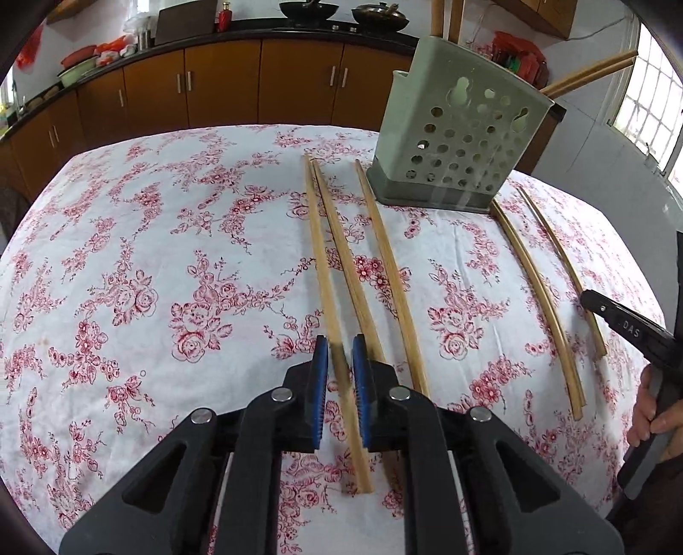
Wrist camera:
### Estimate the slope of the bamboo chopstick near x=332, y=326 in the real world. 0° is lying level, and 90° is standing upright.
0 deg.

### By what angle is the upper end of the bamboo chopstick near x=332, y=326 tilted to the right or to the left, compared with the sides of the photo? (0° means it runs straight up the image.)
10 deg to the left.

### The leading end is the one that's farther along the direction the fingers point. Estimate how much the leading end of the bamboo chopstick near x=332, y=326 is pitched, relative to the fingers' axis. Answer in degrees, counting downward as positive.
-40

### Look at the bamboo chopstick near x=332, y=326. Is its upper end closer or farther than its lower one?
Farther.

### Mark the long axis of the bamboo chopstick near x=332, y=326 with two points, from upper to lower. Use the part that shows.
x=304, y=155 and x=365, y=493

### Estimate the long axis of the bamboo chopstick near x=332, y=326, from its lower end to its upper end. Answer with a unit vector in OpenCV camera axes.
x=-0.18, y=-0.81, z=0.56

